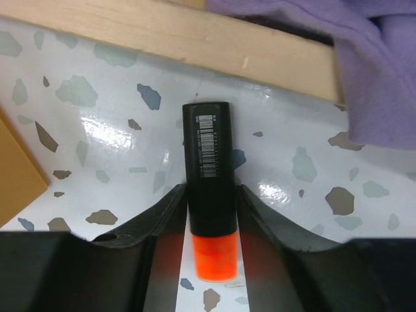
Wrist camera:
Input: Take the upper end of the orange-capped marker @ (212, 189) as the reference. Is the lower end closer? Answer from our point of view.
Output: No
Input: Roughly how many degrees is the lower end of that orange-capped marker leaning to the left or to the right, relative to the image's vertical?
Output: 2° to the right
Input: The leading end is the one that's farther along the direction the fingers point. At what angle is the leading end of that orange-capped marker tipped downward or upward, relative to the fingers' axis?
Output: 55° upward
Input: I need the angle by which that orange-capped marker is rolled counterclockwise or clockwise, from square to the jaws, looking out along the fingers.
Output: 2° counterclockwise
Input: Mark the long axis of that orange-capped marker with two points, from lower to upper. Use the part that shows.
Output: (215, 281) and (209, 102)
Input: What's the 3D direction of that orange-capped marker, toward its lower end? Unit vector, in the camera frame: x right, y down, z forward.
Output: (0.04, 0.97, 0.24)
